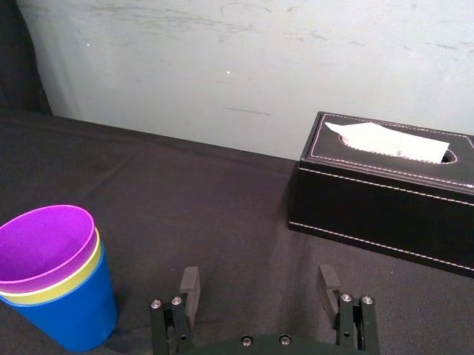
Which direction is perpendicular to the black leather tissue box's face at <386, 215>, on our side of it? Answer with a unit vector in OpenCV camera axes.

x=-0.36, y=0.55, z=-0.76

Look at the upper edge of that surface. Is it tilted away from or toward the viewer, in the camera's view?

toward

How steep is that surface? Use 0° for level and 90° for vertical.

90°

